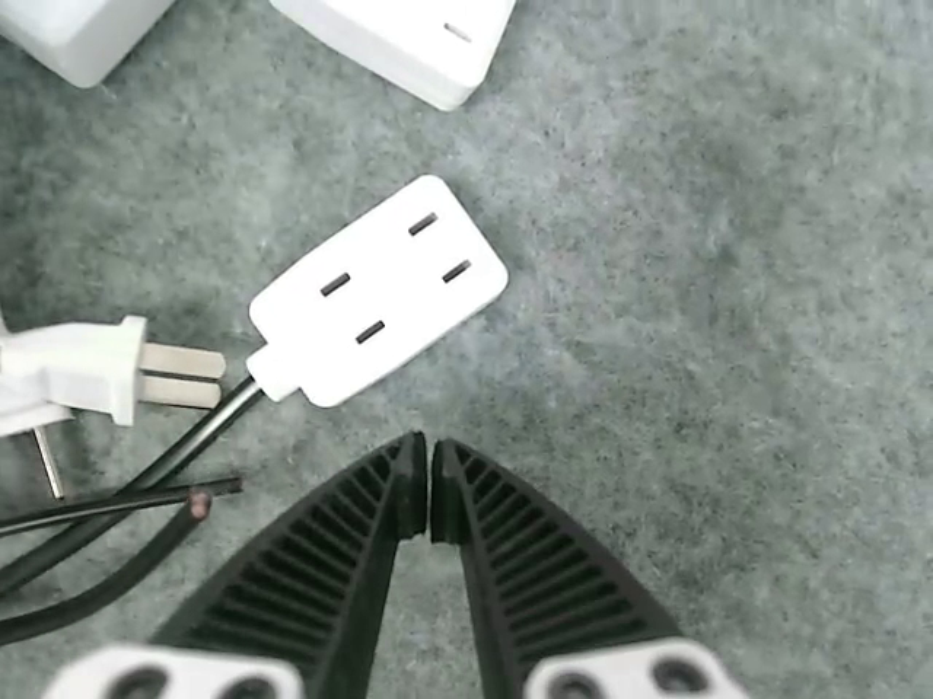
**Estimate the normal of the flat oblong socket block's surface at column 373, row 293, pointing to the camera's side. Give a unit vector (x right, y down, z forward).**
[0.07, -0.05, -1.00]

